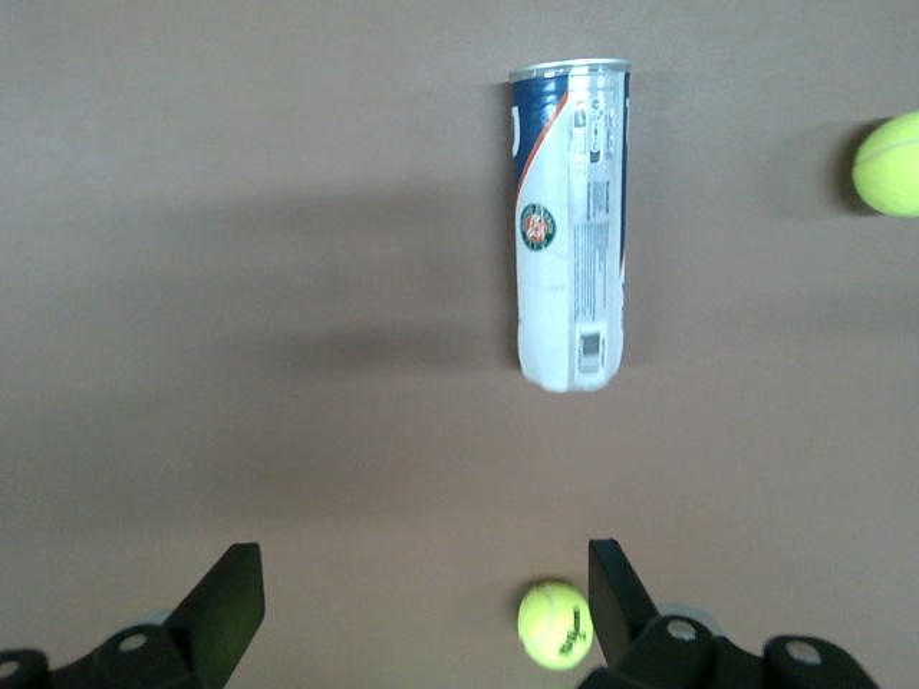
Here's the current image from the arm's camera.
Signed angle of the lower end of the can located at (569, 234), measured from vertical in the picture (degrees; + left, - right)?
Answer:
0
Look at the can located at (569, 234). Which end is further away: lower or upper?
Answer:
the lower end
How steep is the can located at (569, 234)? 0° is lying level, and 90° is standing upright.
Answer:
2°
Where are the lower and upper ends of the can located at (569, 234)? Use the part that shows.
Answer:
(568, 391) and (569, 60)
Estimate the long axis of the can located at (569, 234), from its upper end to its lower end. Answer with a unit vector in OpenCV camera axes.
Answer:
[0.06, 0.95, 0.31]
